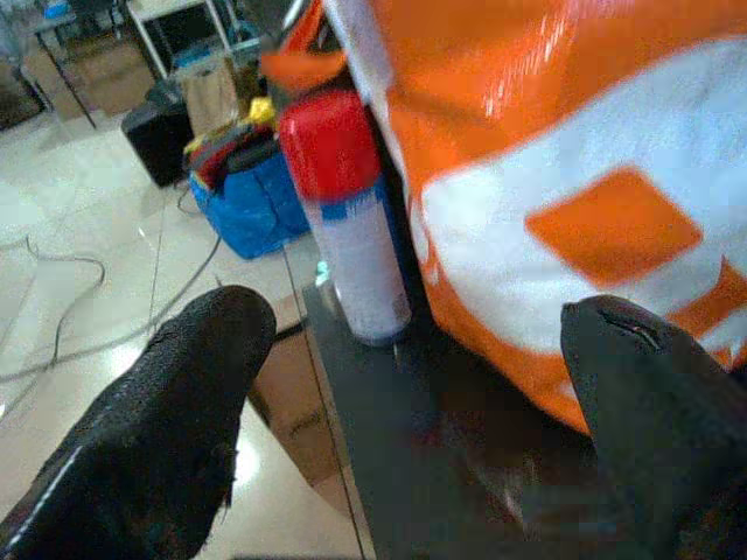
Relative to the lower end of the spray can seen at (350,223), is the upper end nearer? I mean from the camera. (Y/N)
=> Y
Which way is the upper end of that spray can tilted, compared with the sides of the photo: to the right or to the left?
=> left
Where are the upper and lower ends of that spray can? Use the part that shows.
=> (313,95) and (385,343)
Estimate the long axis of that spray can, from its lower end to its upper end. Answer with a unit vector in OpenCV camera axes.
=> x=-0.20, y=-0.72, z=-0.66
